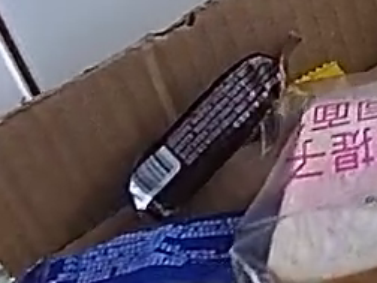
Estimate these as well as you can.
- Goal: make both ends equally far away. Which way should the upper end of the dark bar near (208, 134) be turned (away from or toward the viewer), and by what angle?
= turn it 5° away from the viewer
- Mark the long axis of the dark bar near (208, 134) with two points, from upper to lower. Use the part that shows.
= (283, 60) and (134, 209)
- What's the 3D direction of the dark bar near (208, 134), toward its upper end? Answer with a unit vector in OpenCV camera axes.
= [0.71, -0.70, -0.11]
